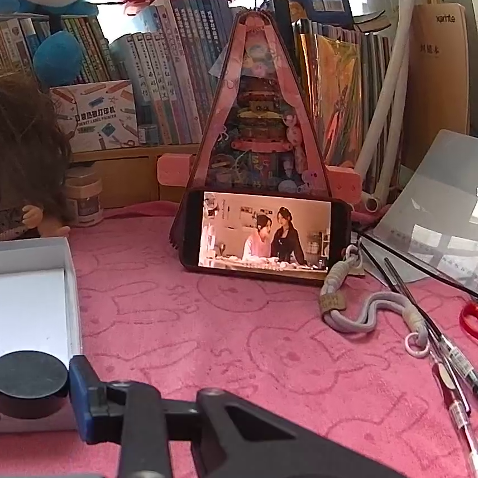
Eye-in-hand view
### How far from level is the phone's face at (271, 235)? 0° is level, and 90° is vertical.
65 deg.

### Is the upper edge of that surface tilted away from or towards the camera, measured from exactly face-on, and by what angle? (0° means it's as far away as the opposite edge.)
7 deg away from the camera.

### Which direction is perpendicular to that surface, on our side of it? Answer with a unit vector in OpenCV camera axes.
(-0.05, -0.11, -0.99)

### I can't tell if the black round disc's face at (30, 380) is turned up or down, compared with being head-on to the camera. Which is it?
Up.

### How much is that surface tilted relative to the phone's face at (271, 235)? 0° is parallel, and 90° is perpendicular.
66 deg.

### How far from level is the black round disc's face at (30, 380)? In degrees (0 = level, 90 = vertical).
3 deg.

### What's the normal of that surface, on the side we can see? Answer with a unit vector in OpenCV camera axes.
(0.11, -0.94, -0.31)

